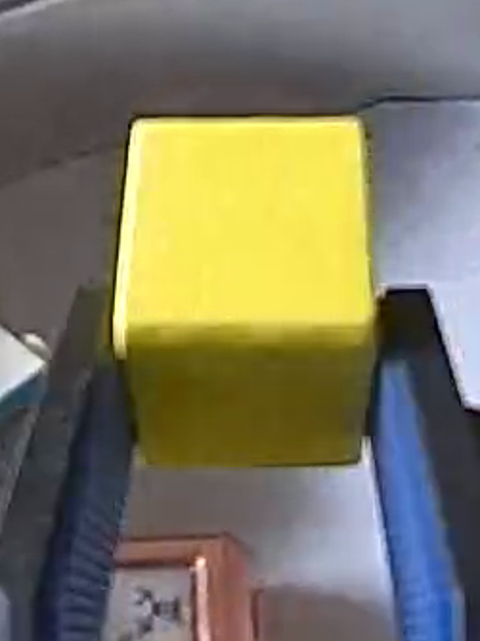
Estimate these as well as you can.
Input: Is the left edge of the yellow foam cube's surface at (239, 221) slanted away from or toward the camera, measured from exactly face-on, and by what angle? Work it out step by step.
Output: Normal (right, down, forward): x=-0.03, y=-0.52, z=-0.86
Result: 2° away
